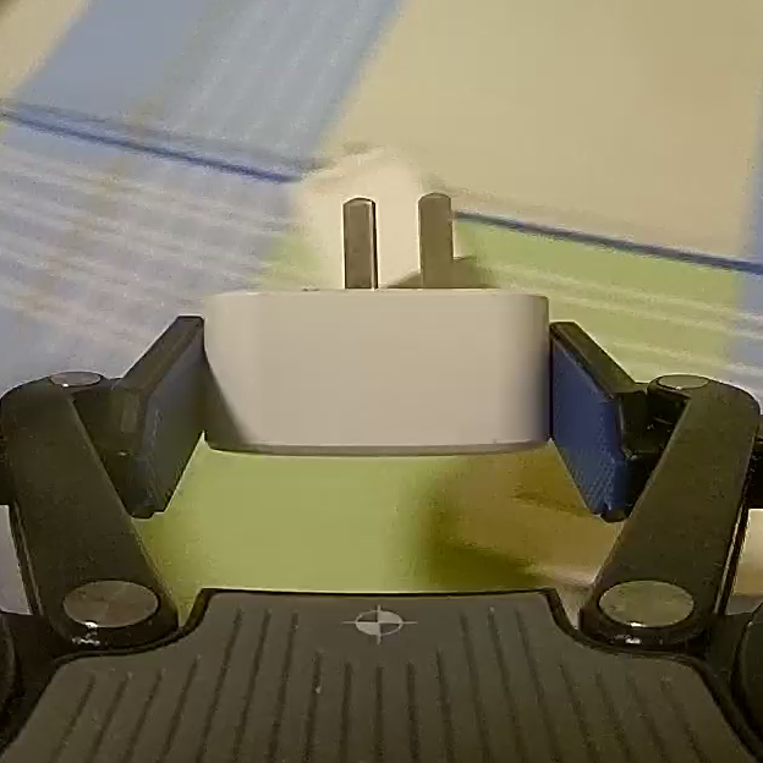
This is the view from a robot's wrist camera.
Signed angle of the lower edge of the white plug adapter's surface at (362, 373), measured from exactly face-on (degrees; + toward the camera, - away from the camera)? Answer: -3
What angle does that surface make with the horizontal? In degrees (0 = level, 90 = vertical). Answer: 29°.
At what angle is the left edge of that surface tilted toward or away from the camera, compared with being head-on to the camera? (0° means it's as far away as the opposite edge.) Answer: Away by 5°.
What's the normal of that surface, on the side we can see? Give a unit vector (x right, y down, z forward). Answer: (-0.06, 0.07, -1.00)
